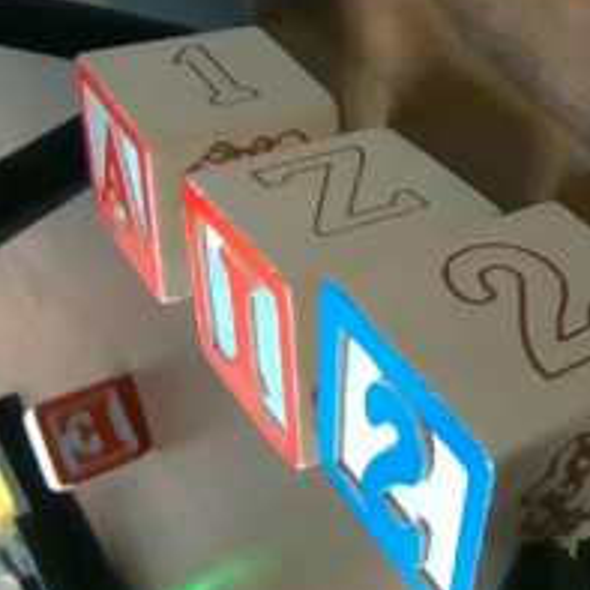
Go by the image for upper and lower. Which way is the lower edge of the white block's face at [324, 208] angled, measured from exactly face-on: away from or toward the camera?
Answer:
toward the camera
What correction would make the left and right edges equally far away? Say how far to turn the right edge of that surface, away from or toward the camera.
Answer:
turn it 3 degrees away from the camera
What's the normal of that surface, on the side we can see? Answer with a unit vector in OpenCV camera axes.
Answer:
x=-0.05, y=-0.78, z=-0.62
